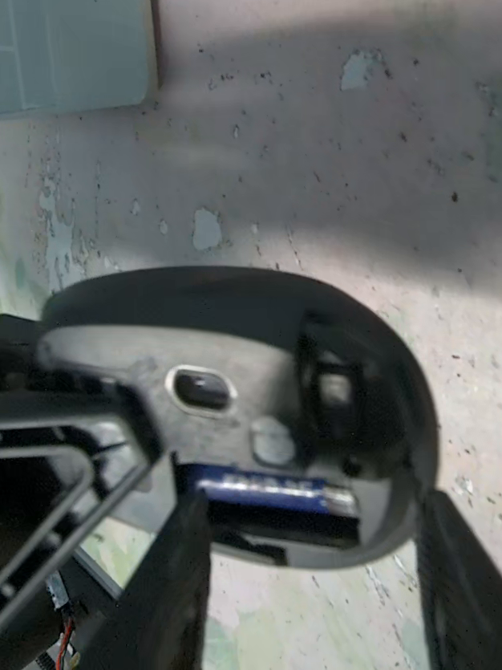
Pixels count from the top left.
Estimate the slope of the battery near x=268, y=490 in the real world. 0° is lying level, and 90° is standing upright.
28 deg
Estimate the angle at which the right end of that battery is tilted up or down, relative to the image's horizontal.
down by 8 deg
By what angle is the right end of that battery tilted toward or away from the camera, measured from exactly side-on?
toward the camera by 15 deg
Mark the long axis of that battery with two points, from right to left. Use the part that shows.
x=358, y=502 and x=178, y=478
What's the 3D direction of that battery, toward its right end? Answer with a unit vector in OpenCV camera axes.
x=0.95, y=0.06, z=-0.31
